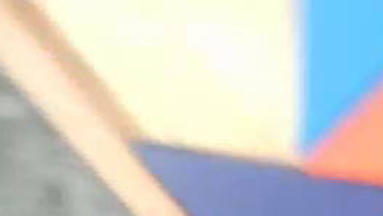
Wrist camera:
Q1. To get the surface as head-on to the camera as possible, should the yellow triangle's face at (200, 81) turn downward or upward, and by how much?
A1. Turn it 4° up.

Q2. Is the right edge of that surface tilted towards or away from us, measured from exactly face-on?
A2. Towards.

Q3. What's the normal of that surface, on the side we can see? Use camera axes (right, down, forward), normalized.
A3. [-0.23, 0.10, -0.97]

